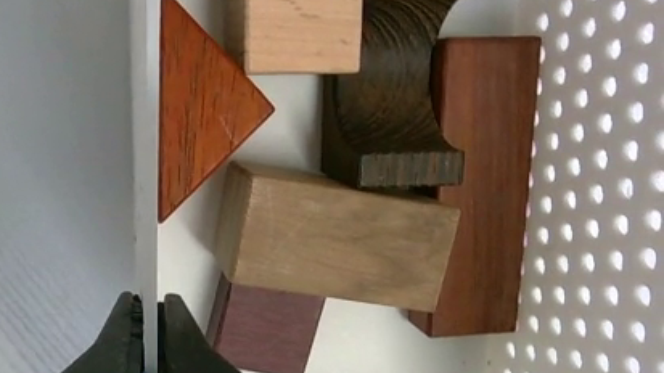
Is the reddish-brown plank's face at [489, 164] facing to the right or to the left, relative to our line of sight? right
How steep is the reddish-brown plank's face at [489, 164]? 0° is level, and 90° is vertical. 11°
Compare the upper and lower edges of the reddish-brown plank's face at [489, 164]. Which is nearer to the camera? upper
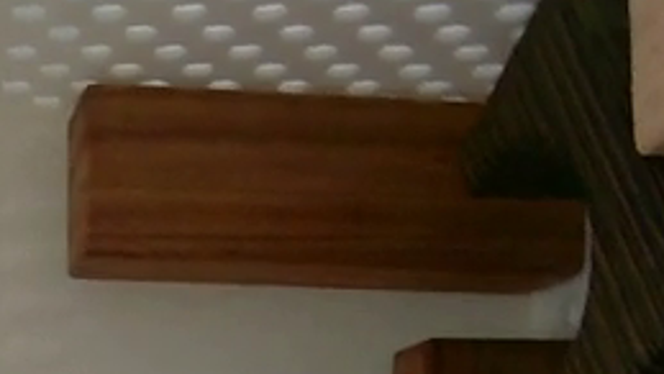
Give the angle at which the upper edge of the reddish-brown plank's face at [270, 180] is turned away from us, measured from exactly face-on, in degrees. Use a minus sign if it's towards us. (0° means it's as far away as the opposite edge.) 15
